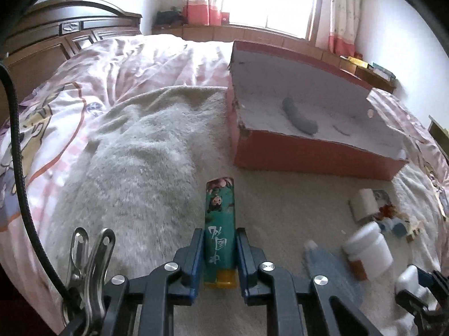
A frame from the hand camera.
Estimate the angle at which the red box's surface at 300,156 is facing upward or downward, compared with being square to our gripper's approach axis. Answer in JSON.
{"direction": "down", "degrees": 44}
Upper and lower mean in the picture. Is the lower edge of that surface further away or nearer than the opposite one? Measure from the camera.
further away
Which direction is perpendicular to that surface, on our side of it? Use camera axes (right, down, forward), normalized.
x=0.00, y=0.79, z=-0.61
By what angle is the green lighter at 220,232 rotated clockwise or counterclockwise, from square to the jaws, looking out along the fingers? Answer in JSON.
{"direction": "CW", "degrees": 1}
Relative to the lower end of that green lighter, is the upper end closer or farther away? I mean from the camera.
farther away
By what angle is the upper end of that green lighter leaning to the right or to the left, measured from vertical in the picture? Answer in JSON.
{"direction": "none", "degrees": 0}
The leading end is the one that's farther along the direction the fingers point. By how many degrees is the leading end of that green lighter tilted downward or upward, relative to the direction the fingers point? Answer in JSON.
{"direction": "up", "degrees": 47}
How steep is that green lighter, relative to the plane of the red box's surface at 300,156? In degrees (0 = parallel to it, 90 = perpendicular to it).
87°
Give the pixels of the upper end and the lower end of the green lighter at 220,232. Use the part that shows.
221,176 and 220,288
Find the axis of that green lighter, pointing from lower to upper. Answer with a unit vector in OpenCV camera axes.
x=0.00, y=-0.82, z=0.57
